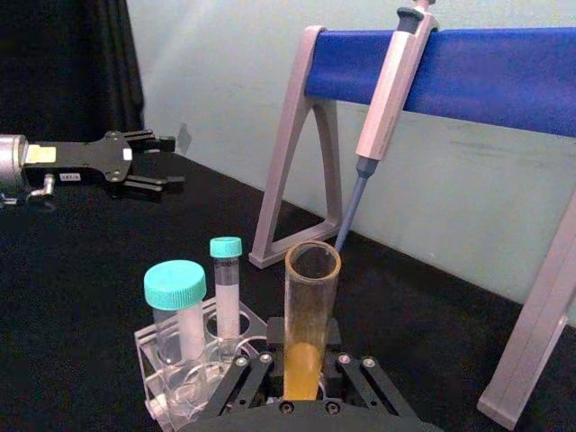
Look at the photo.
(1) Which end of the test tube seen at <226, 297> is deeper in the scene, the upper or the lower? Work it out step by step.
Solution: Ends: upper <224, 237>; lower <228, 361>
Axis, lower to upper (right, down, forward): x=-0.01, y=-1.00, z=-0.10
Result: The lower end
